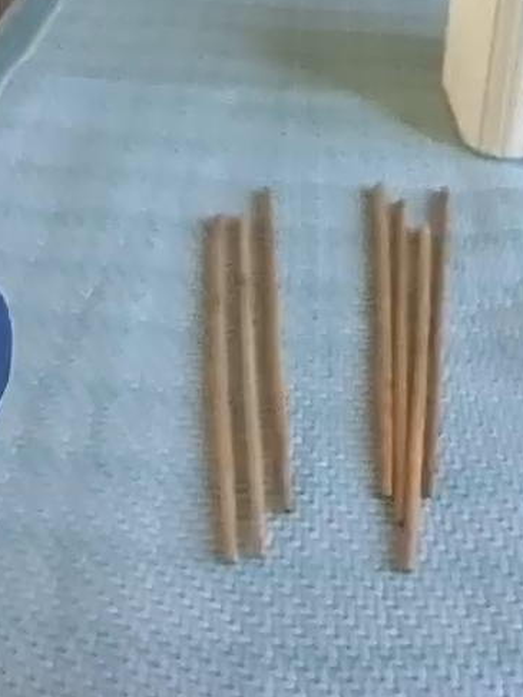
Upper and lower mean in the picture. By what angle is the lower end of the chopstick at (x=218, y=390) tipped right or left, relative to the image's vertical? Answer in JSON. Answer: {"direction": "right", "degrees": 2}
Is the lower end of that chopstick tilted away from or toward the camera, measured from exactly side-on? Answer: Toward
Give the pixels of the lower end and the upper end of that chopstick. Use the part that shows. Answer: (x=226, y=561) and (x=214, y=218)
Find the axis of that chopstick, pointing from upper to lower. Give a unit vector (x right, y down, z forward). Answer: [0.05, 0.72, -0.69]
